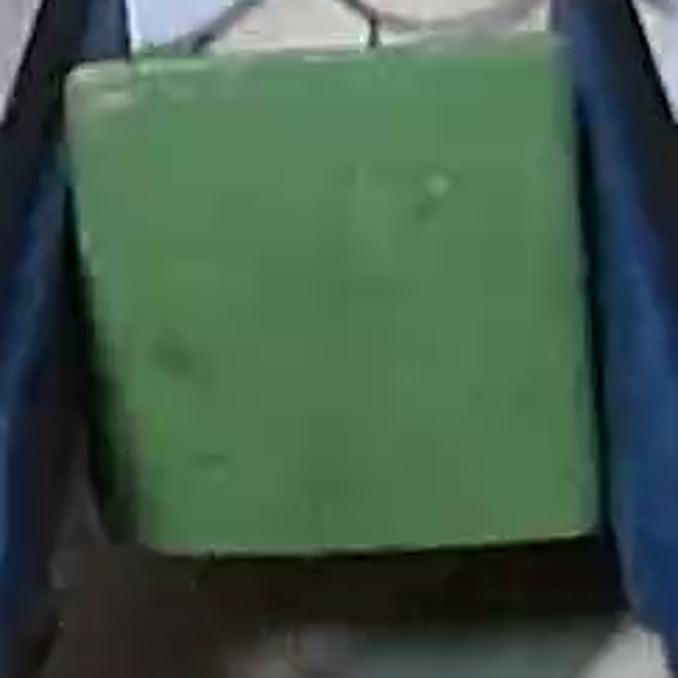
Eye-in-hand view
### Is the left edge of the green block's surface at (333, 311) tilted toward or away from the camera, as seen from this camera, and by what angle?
Away by 4 degrees.

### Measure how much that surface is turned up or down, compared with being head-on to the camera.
Down by 9 degrees.

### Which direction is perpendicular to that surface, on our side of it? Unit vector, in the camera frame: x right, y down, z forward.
[-0.06, 0.17, -0.98]

